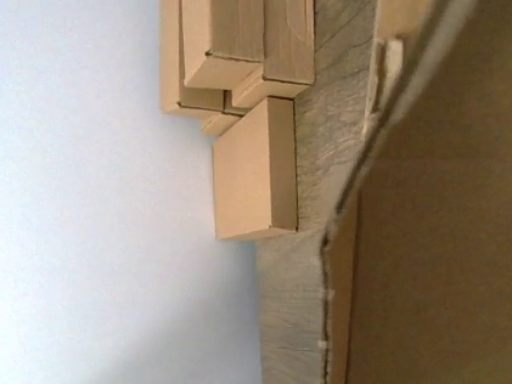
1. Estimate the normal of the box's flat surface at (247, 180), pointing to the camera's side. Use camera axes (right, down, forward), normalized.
x=-0.93, y=-0.03, z=-0.37
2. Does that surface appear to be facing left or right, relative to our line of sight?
Left
